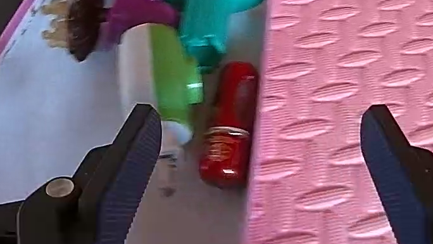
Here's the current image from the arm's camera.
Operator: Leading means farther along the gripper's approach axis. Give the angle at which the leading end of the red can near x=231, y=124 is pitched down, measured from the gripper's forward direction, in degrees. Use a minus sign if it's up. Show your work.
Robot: Ends: upper x=243, y=62; lower x=220, y=186
Axis, lower to upper (right, down, forward): x=0.18, y=-0.88, z=0.43
Fingers: x=0.10, y=-0.53, z=0.84
Result: -31
